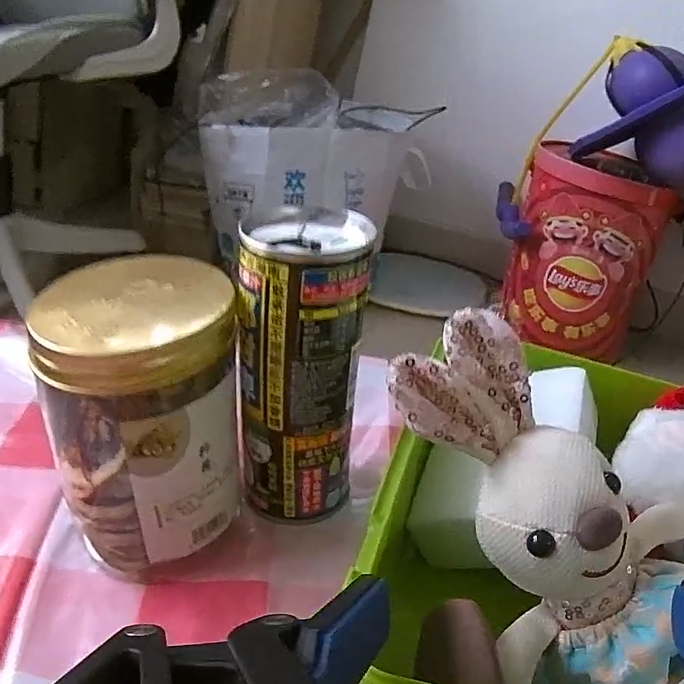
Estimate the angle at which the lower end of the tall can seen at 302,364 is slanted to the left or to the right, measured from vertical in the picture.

to the left by 4 degrees

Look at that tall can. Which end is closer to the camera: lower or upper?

the upper end

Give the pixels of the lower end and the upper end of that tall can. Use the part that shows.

295,521 and 320,207

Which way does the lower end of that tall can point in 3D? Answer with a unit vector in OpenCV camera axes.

[-0.10, 0.87, 0.48]

